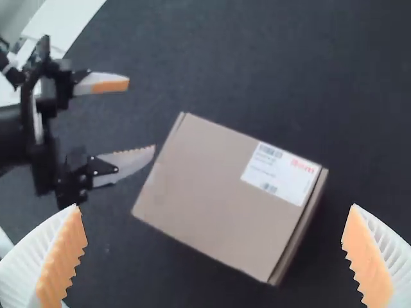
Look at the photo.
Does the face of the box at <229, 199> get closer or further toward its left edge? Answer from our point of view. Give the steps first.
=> Normal (right, down, forward): [-0.33, -0.30, -0.90]
Result: Further
